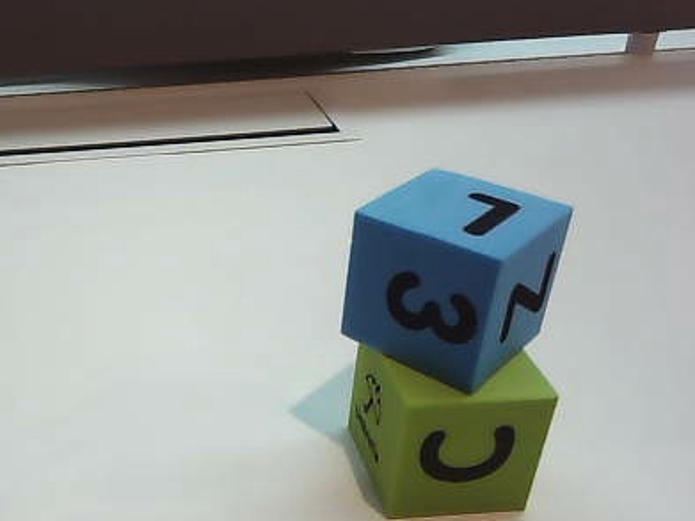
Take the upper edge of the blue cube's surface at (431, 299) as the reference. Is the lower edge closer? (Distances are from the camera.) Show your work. Normal (right, down, forward): (-0.53, 0.35, -0.77)
Result: No.
